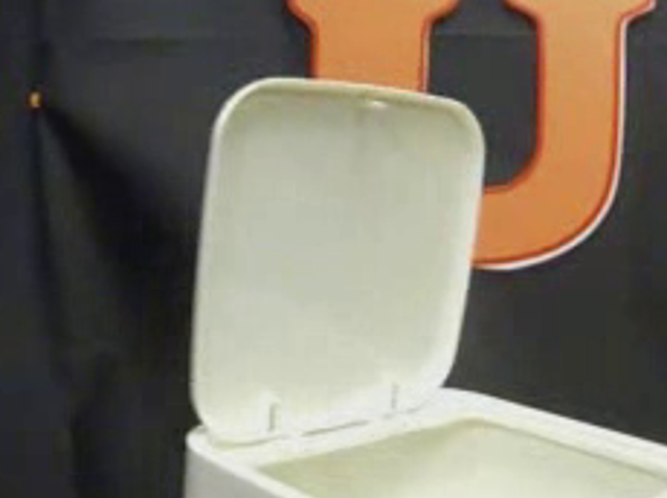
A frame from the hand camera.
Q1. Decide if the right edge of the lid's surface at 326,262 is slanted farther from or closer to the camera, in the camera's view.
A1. Farther.

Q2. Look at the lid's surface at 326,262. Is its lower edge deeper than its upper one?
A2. Yep.

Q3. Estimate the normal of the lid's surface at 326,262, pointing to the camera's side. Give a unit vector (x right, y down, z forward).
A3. [0.71, 0.16, -0.69]

